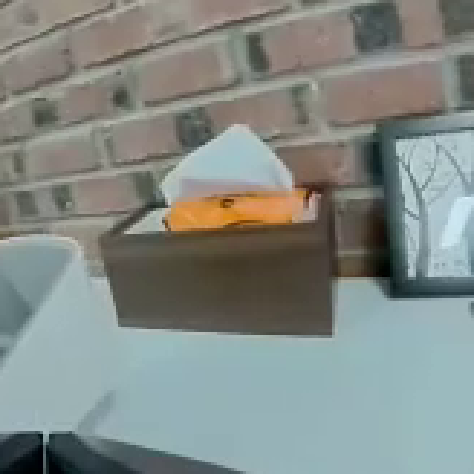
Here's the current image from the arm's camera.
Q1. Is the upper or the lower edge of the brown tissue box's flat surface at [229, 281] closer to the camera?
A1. the upper edge

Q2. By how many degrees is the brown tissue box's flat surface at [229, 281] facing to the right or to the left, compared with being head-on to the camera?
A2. to the left by 16 degrees

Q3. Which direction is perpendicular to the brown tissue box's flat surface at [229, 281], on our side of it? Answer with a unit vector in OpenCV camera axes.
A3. x=-0.23, y=0.35, z=-0.91

